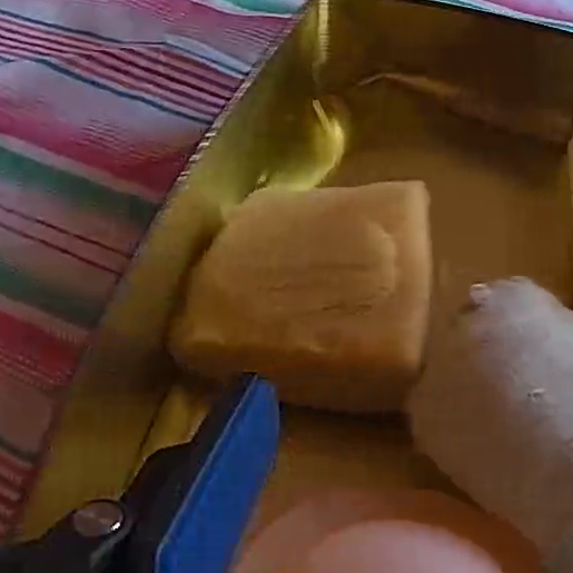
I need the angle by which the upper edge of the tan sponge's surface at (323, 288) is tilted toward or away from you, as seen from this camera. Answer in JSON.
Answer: {"direction": "away", "degrees": 28}
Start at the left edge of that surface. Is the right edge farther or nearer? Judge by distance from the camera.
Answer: nearer
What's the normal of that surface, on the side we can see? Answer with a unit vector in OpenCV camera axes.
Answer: (-0.27, -0.47, -0.84)
